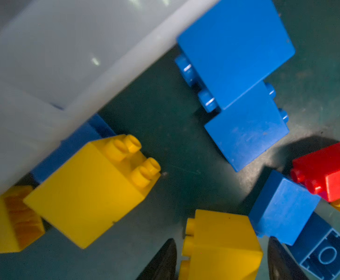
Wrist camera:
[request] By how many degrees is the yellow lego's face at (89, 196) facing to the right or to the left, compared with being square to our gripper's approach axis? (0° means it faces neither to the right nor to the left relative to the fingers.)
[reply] right by 10°
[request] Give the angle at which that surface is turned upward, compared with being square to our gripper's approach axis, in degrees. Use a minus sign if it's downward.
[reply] 14
